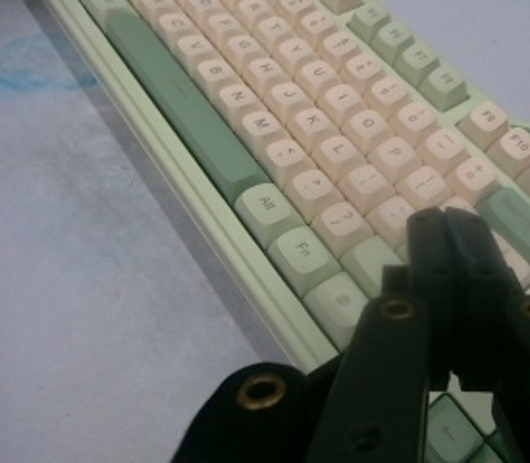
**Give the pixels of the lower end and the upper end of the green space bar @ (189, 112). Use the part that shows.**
(248, 194) and (115, 11)

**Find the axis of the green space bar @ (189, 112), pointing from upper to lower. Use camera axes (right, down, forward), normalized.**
[0.49, 0.71, -0.50]

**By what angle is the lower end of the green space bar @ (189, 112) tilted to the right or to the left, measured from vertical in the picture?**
To the right by 36 degrees.

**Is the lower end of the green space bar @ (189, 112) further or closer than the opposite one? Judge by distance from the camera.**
Closer.

